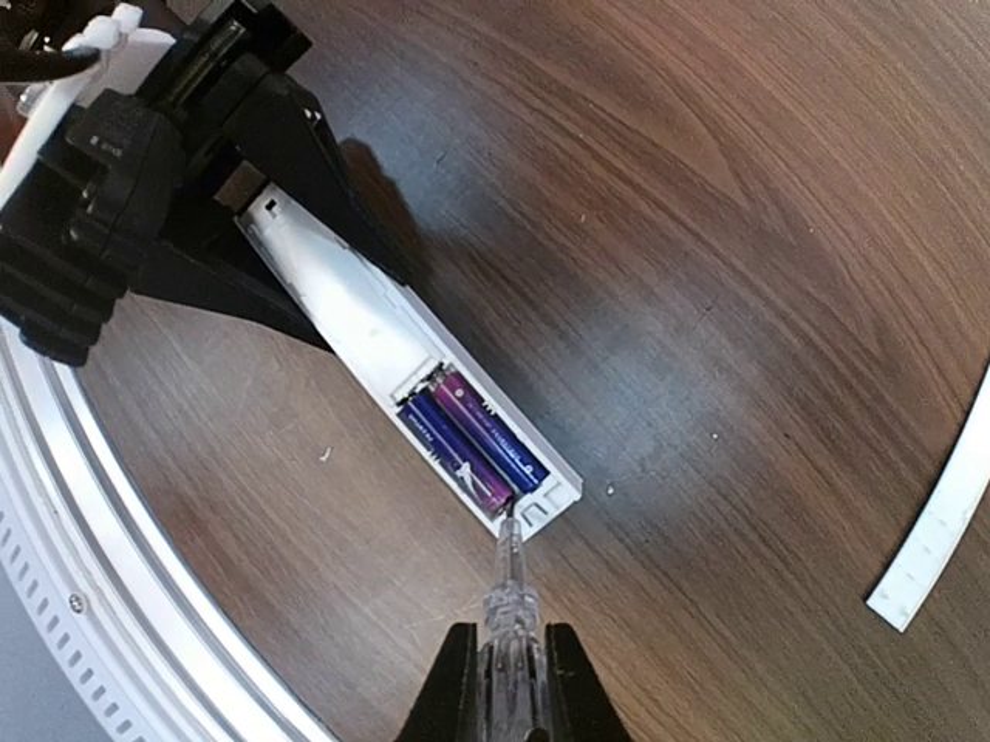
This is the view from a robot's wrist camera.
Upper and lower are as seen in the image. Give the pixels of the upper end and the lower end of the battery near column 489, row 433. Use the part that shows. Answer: column 439, row 380 and column 539, row 486
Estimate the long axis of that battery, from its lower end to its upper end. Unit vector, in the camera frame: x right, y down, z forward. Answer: [-0.69, -0.72, 0.08]
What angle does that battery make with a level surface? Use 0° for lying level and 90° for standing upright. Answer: 2 deg
